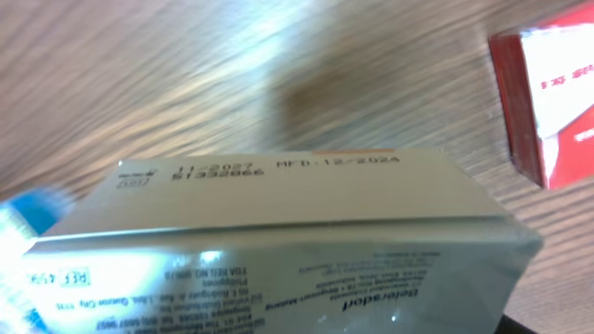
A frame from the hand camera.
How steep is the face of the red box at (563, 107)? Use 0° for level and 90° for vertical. 4°
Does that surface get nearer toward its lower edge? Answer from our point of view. no
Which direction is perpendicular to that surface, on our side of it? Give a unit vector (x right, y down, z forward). x=-0.12, y=0.44, z=-0.89
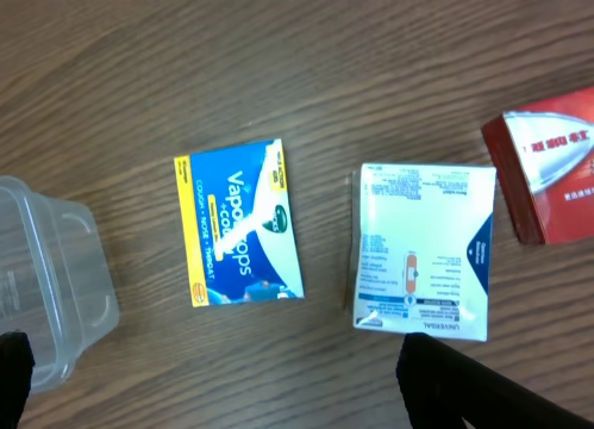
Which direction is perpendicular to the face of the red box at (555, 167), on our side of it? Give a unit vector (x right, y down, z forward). x=-0.07, y=-0.04, z=-1.00
